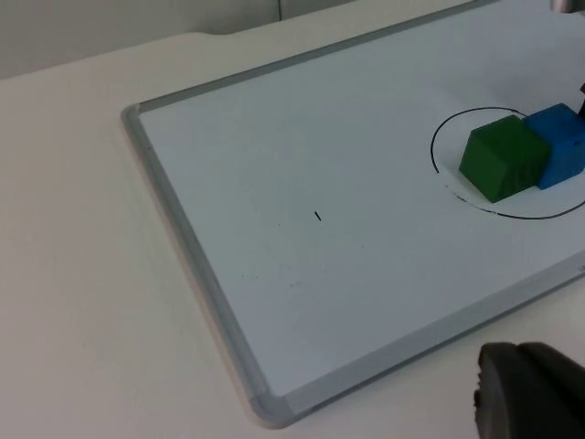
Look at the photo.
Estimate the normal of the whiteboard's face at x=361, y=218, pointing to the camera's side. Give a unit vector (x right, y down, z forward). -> x=-0.04, y=-0.66, z=-0.75
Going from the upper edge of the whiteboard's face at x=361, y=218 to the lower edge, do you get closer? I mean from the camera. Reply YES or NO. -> YES
